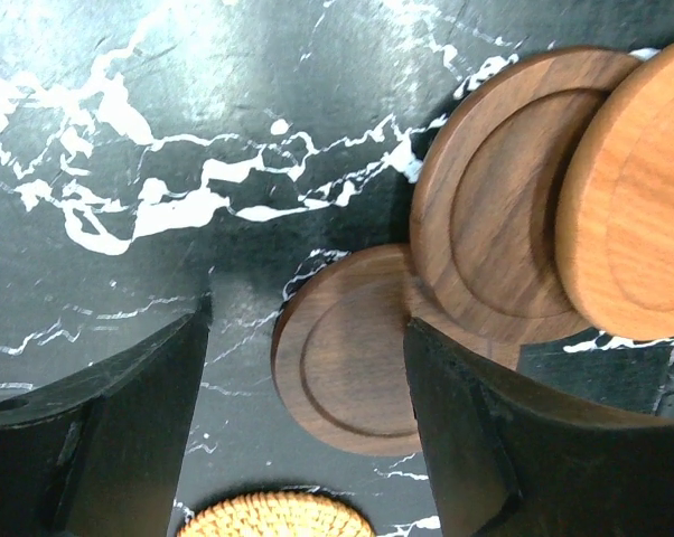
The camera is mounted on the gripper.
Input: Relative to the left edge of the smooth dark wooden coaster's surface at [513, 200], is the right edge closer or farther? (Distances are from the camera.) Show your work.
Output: Normal (right, down, forward): [0.14, 0.38, -0.91]
Result: farther
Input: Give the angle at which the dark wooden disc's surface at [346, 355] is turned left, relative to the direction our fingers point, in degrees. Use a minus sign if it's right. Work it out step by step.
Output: Normal (right, down, forward): [0.15, 0.41, -0.90]
Fingers: [-0.04, -0.76, 0.65]
Result: -6
